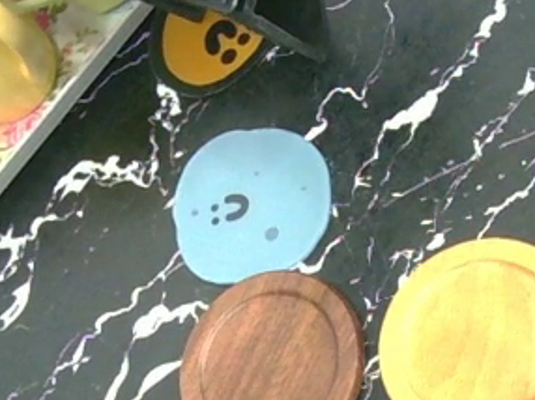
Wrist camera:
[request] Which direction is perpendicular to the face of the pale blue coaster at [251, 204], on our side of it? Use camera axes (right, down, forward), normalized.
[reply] (-0.46, -0.44, -0.77)
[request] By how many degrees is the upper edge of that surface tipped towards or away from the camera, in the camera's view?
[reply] 29° away from the camera
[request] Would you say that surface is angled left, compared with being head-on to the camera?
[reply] yes
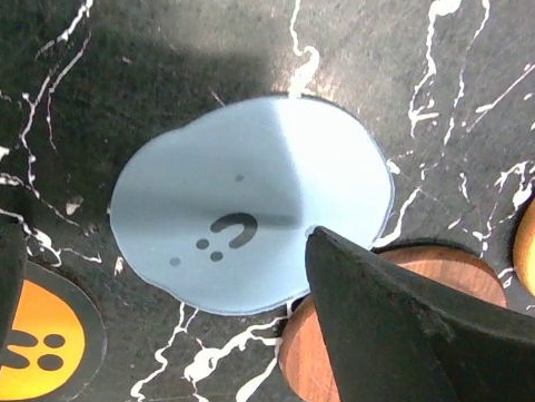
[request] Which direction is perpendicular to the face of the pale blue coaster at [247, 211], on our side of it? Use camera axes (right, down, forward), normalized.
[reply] (0.27, 0.56, -0.78)
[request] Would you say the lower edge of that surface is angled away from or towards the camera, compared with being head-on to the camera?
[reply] away from the camera
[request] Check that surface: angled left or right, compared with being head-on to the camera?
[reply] right
